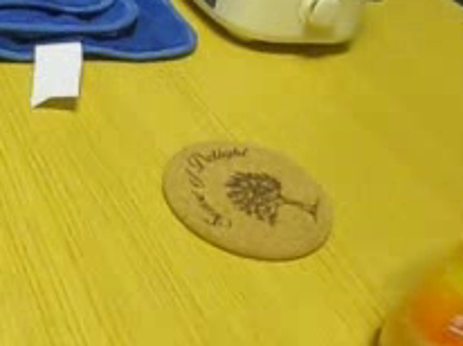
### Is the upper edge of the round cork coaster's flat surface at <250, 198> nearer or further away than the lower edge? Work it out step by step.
Normal (right, down, forward): x=0.29, y=-0.75, z=-0.59
Result: Further away

